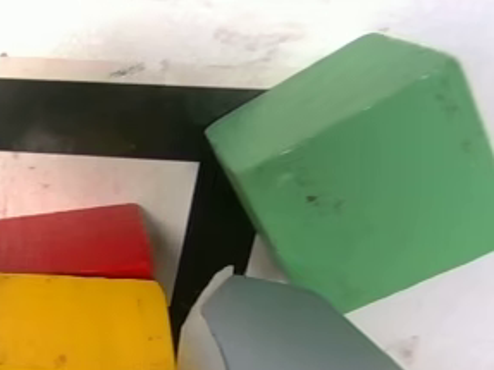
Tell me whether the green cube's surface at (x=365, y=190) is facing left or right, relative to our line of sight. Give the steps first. Normal (right, down, forward): x=0.22, y=0.30, z=-0.93
Result: right
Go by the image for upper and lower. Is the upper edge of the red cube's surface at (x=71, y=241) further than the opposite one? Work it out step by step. Normal (right, down, forward): x=0.03, y=-0.96, z=-0.29
Result: yes
